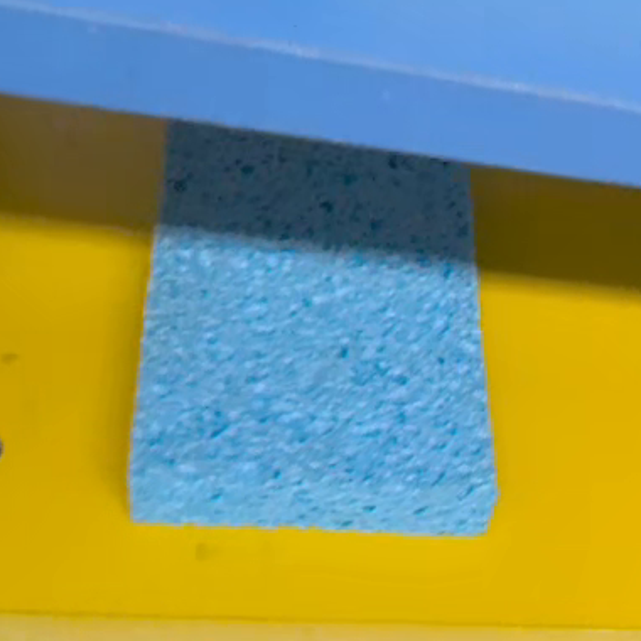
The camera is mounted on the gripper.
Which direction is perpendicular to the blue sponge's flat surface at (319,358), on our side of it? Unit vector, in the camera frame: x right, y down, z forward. [0.09, -0.65, -0.75]
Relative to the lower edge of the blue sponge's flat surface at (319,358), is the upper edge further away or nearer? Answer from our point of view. Further away
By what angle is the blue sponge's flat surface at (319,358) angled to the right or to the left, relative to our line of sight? Right by 7 deg
